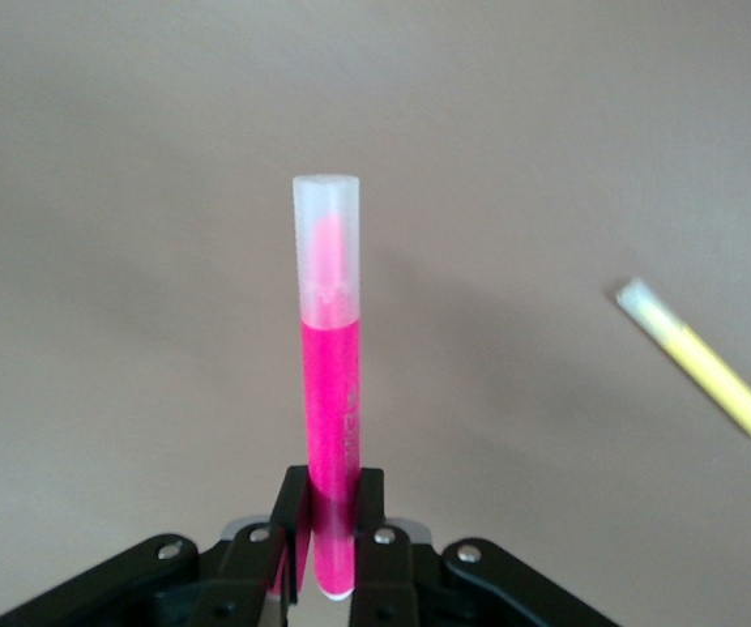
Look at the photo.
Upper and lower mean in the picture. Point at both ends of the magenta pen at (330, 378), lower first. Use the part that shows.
(338, 599) and (324, 175)
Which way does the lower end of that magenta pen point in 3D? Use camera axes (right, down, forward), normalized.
[0.00, 0.96, 0.30]
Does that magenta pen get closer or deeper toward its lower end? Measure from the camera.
Deeper.
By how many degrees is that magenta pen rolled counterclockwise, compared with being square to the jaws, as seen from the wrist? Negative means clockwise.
0
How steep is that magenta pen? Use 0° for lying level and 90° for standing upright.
0 degrees.
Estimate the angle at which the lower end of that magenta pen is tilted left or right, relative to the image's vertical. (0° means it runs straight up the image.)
Right by 2 degrees.
